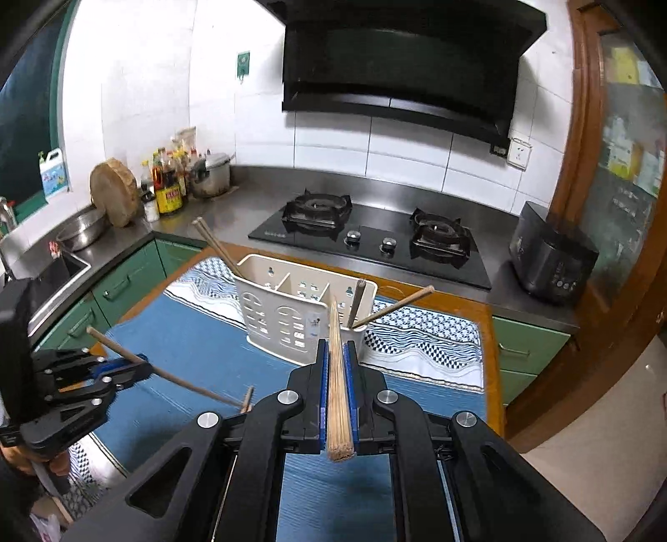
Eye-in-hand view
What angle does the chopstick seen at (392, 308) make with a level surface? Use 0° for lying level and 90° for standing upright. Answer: 55°.
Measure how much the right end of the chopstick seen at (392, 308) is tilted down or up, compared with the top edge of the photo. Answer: Up by 26°.
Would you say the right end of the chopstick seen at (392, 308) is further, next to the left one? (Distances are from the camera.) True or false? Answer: False.
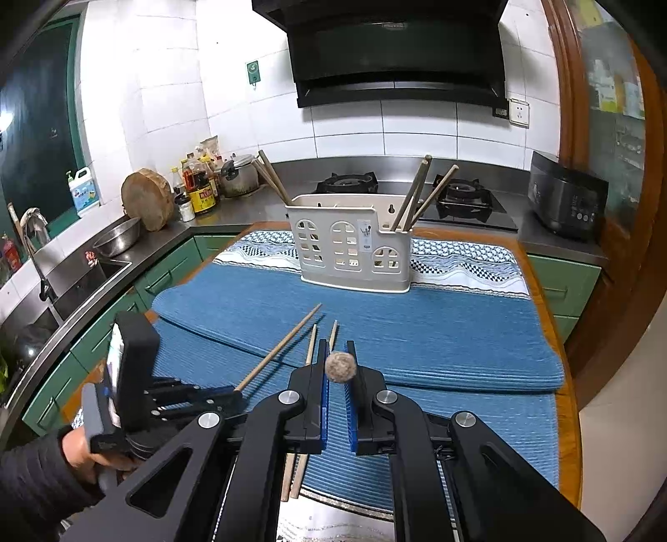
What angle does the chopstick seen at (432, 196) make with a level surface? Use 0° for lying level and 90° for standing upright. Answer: 55°.
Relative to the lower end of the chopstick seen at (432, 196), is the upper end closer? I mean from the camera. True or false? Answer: True.
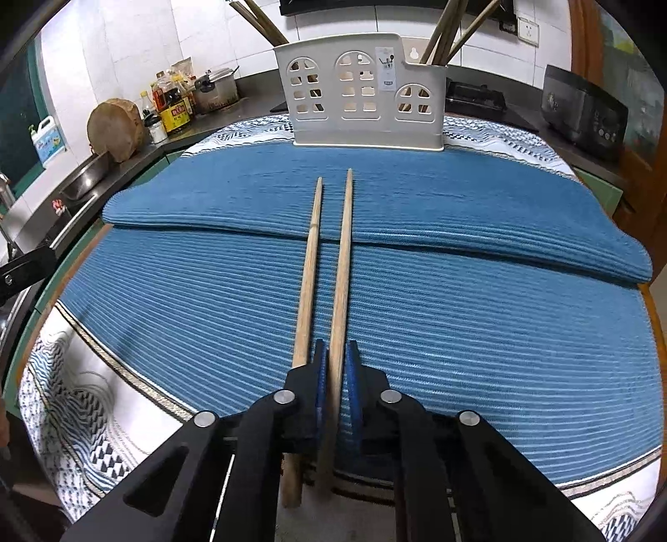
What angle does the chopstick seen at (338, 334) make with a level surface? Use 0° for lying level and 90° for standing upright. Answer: 1°.
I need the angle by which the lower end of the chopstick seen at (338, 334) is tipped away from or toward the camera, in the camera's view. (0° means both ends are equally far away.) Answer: Toward by 37°.
